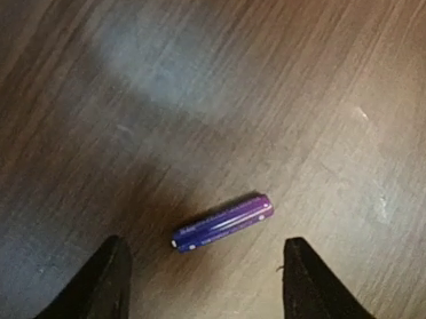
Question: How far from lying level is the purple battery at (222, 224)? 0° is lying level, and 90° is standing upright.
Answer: 1°

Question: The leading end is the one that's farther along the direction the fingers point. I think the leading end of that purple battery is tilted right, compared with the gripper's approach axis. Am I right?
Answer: yes

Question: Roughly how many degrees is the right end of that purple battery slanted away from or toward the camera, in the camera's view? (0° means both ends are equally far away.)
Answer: away by 3°

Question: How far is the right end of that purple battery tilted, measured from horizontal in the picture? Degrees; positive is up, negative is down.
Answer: 23

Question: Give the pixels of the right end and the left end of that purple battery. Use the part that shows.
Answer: (271, 202) and (172, 244)

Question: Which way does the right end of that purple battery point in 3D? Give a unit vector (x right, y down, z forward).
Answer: (0.91, -0.39, 0.10)

